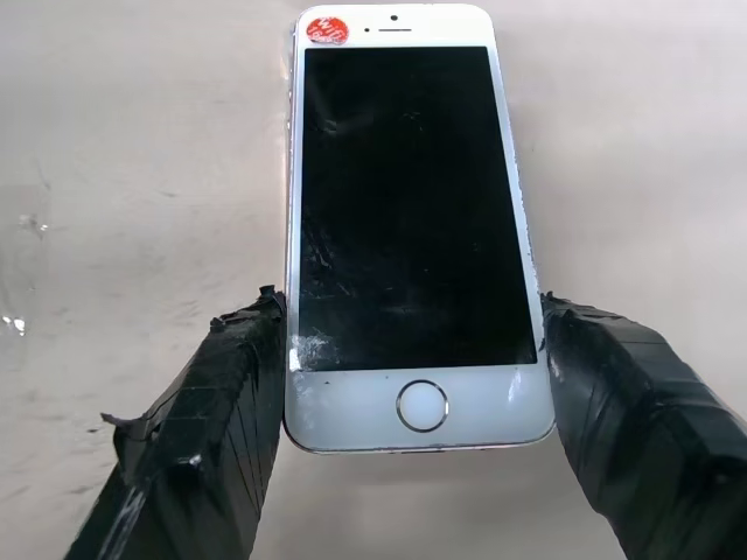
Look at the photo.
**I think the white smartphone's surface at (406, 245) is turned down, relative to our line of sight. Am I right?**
no

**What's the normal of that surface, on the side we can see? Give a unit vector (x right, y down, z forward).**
[0.02, -0.35, -0.94]

